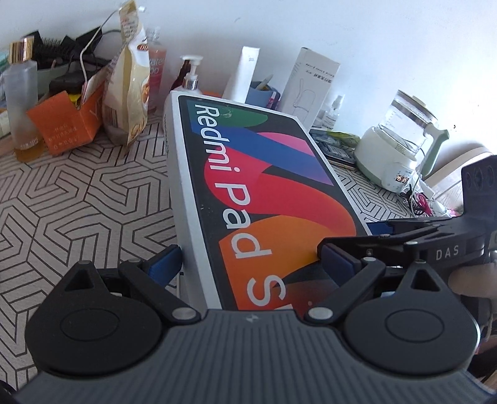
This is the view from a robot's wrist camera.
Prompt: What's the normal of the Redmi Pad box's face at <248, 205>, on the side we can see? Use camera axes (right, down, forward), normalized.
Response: (0.42, -0.57, -0.71)

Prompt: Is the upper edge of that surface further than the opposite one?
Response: yes

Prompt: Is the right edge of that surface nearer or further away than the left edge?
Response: further away

